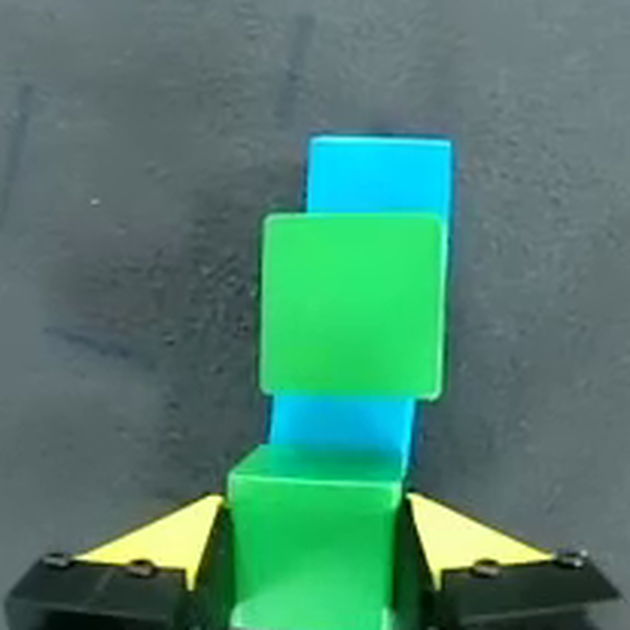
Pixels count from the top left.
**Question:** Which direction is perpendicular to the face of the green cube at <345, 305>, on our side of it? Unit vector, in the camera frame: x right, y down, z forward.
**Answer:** x=-0.21, y=0.07, z=-0.97

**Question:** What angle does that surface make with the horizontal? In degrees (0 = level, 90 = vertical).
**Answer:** 5°

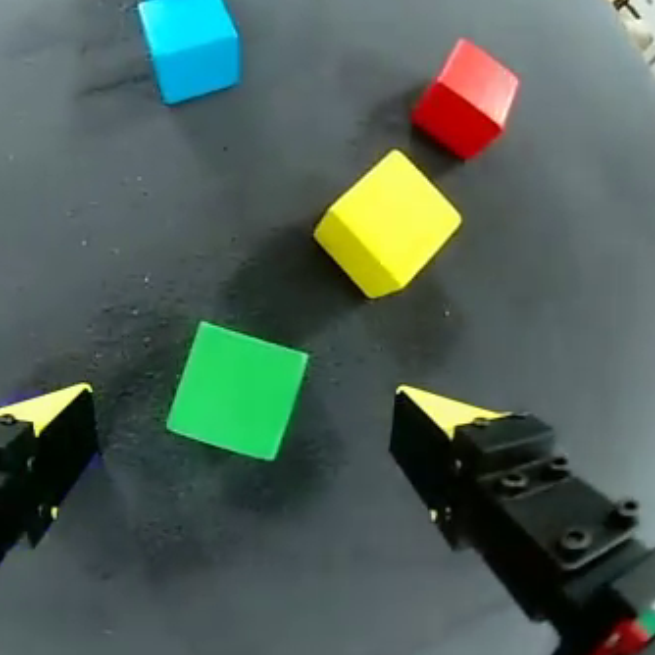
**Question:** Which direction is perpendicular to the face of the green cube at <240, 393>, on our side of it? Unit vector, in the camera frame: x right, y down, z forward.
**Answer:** x=0.22, y=-0.05, z=-0.98

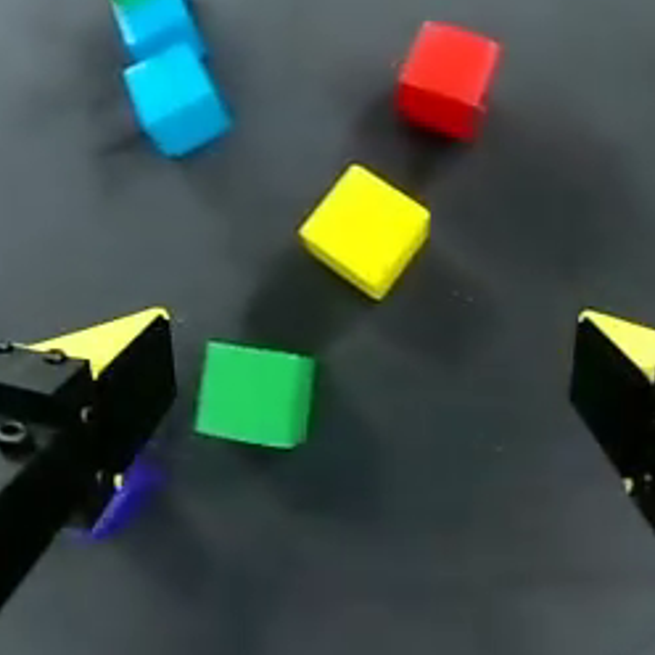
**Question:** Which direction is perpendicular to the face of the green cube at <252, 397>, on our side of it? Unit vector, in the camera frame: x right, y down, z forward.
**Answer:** x=-0.13, y=-0.14, z=-0.98

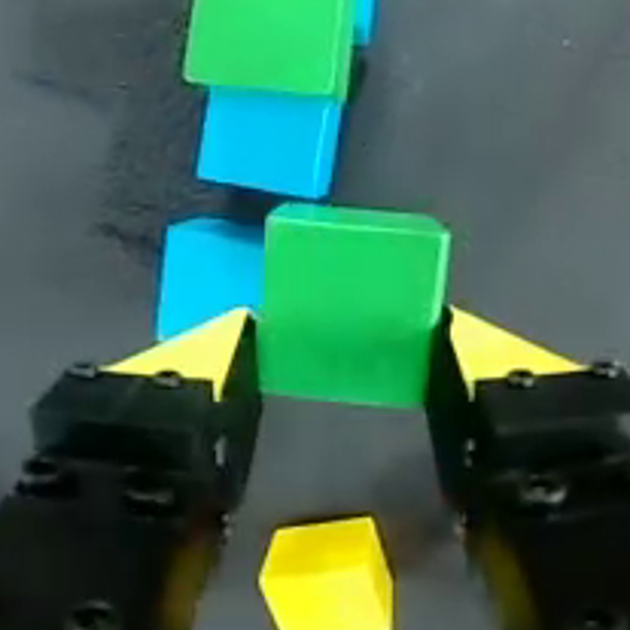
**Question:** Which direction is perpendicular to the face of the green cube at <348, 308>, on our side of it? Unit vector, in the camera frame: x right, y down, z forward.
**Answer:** x=-0.15, y=0.30, z=-0.94

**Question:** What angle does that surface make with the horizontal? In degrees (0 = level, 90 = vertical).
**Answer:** 4°

